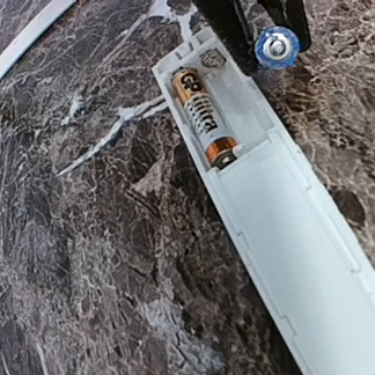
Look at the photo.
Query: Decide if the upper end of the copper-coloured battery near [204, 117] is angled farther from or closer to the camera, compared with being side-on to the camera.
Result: Farther
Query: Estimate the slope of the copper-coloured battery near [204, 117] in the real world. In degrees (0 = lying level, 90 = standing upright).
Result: 0°
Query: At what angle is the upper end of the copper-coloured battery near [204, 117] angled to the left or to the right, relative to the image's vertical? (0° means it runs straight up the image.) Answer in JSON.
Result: {"direction": "left", "degrees": 26}
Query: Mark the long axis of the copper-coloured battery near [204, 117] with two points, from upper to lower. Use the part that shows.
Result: [181, 69] and [228, 165]
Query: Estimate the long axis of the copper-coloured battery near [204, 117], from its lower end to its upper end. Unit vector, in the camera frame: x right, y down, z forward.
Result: [-0.34, -0.77, 0.53]
